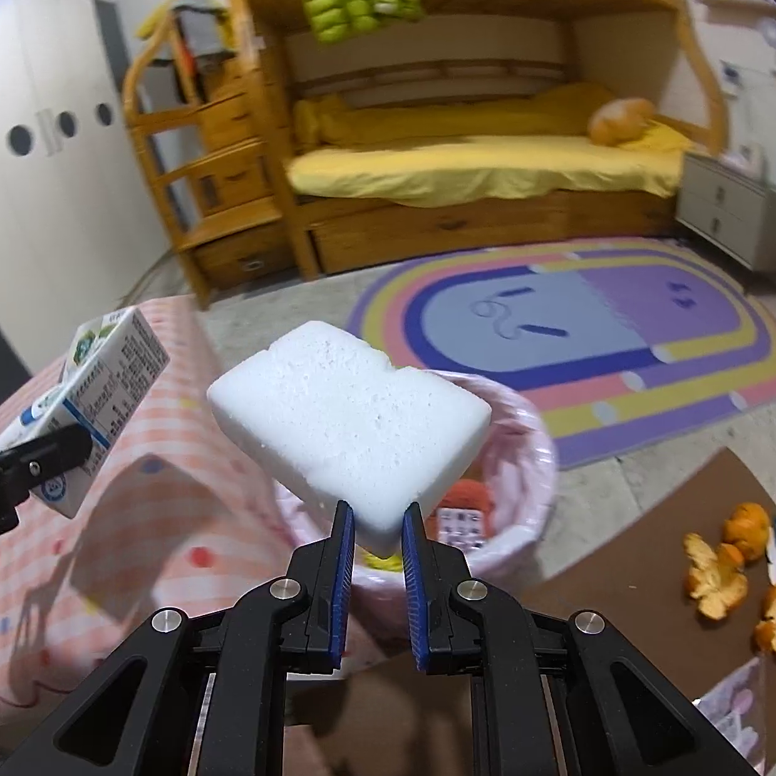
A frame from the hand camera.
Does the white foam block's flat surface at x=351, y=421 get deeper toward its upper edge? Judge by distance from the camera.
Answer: yes
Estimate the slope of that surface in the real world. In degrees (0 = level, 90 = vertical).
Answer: 10°
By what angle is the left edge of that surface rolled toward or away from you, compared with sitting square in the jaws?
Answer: 1° away
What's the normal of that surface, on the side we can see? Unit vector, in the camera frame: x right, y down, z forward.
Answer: x=0.00, y=-0.73, z=-0.68
